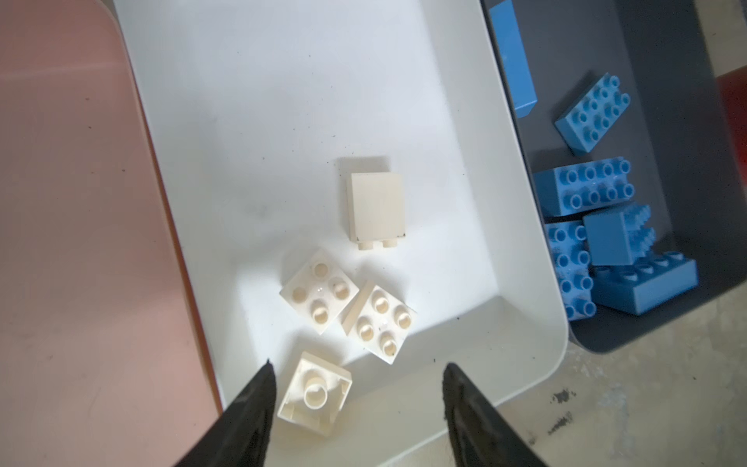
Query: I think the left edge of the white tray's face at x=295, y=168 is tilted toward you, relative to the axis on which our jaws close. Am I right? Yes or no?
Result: yes
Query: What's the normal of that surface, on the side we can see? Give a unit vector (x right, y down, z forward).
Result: [0.27, -0.04, -0.96]
